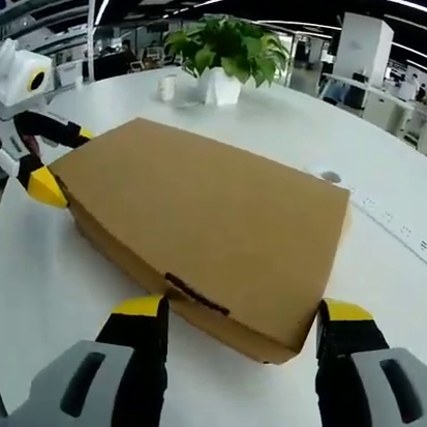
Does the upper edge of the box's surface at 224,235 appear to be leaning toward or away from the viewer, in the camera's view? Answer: away from the viewer
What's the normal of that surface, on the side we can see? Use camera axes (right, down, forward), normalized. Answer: [-0.02, -0.71, -0.70]
